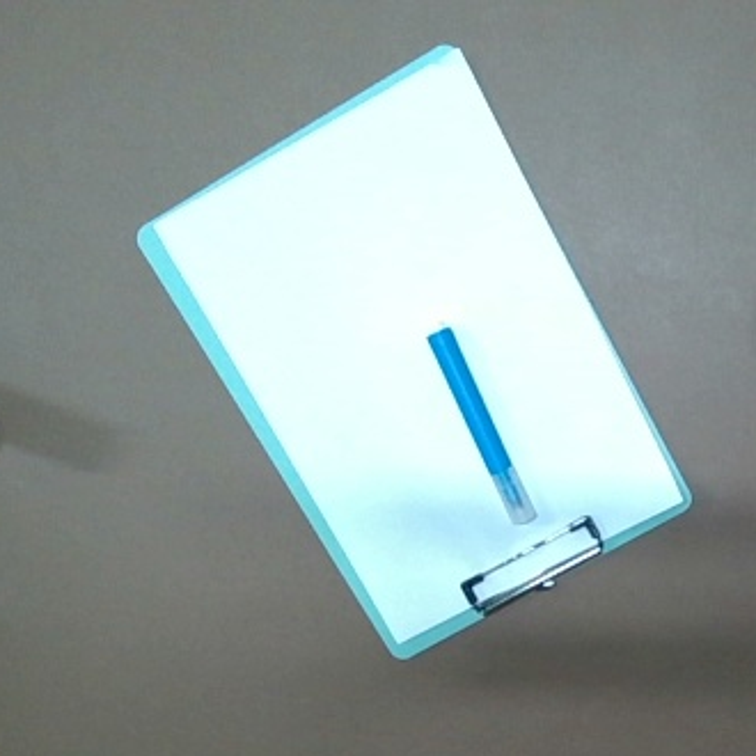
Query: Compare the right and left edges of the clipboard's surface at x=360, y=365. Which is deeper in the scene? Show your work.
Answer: Normal (right, down, forward): [-0.22, 0.02, -0.98]
Result: left
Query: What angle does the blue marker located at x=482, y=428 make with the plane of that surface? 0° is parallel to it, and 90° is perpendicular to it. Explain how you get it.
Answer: Ends: lower x=526, y=522; upper x=436, y=331
Axis, upper to lower (right, down, forward): [0.43, 0.90, 0.04]
Other normal: [-0.22, 0.02, -0.98]
Result: 6°
